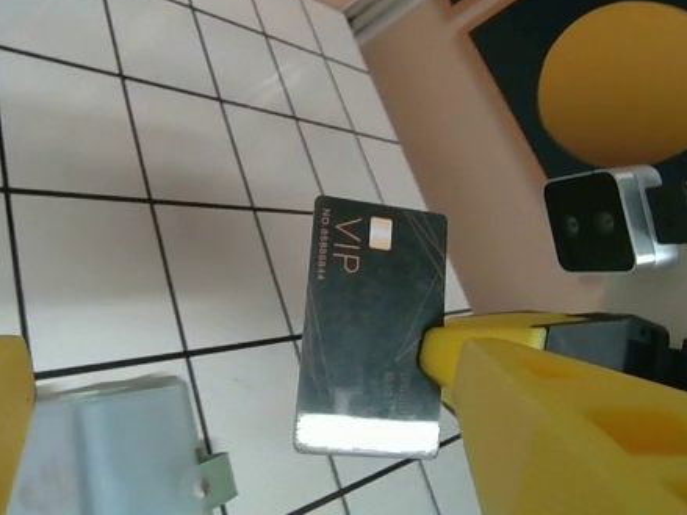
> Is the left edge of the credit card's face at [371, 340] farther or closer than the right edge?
Closer
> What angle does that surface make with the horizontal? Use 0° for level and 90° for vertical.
38°
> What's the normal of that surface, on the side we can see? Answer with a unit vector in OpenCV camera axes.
[0.39, -0.03, -0.92]
